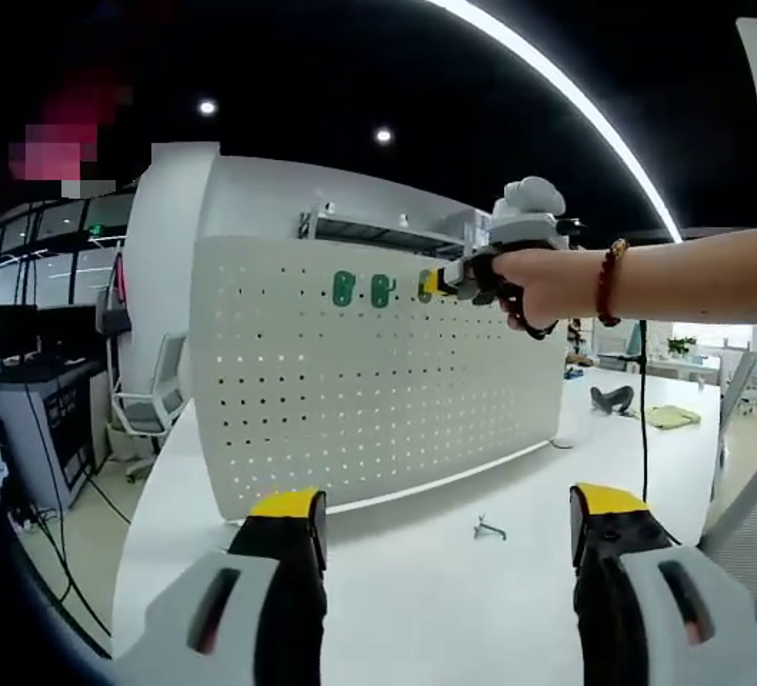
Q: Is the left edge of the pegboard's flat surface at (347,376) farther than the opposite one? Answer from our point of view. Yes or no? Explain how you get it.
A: Normal (right, down, forward): x=0.41, y=0.09, z=-0.91
Result: No
